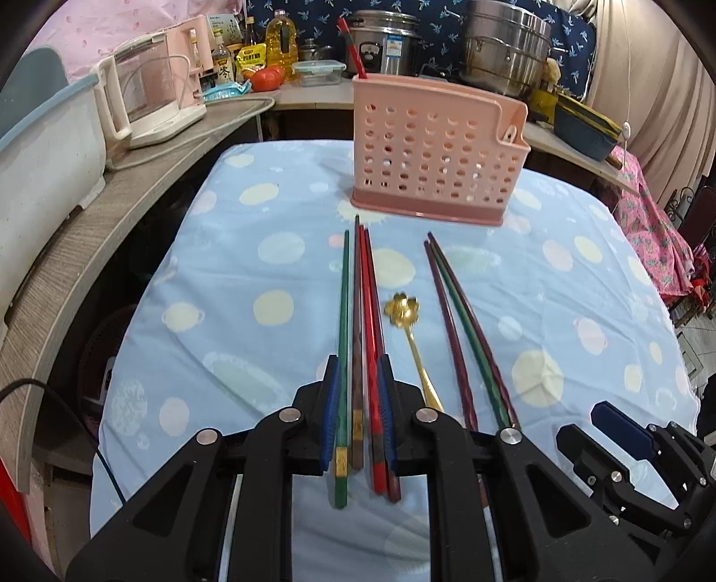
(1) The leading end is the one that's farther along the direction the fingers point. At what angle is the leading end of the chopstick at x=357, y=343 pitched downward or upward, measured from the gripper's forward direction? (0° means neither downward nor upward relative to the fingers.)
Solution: up by 37 degrees
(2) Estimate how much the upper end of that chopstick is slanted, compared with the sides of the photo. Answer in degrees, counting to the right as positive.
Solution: 0
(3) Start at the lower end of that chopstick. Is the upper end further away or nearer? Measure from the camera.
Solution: further away
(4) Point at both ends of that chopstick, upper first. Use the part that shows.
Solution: x=357, y=216 and x=357, y=470
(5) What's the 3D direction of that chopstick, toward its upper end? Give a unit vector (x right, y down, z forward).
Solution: [0.00, -0.79, 0.61]
